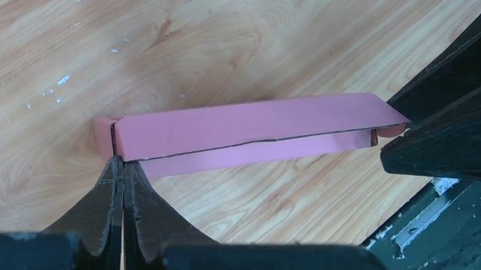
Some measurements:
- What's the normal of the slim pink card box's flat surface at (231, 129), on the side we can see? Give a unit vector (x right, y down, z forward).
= x=0.29, y=-0.62, z=-0.73
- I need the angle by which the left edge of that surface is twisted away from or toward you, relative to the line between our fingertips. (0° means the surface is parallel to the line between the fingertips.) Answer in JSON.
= {"direction": "toward", "degrees": 3}
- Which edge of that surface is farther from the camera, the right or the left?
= right
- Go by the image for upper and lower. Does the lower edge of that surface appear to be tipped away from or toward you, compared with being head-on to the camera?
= toward
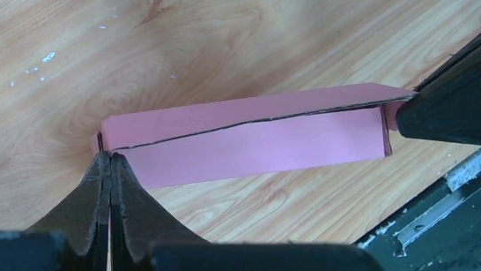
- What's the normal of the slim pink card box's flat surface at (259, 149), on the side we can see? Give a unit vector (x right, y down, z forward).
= x=0.41, y=0.23, z=-0.88
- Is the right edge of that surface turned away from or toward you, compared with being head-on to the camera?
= away
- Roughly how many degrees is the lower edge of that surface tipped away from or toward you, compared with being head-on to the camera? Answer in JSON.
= {"direction": "away", "degrees": 17}
